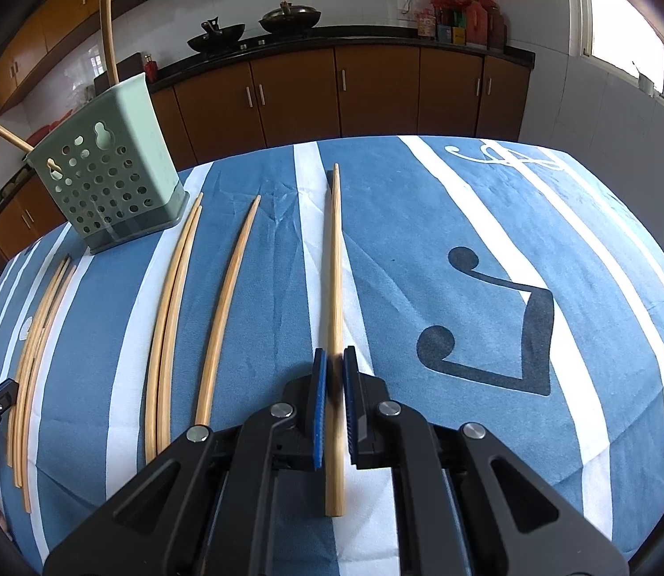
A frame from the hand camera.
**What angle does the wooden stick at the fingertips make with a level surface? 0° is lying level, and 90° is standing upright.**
0°

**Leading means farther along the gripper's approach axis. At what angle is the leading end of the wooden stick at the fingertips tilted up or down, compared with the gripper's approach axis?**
37° up

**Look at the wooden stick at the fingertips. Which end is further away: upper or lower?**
Upper

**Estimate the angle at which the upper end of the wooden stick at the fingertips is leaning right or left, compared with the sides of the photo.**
0°

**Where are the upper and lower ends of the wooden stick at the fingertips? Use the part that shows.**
(336, 164) and (334, 516)

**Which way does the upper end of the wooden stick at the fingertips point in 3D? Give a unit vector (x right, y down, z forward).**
[0.01, -0.79, 0.62]

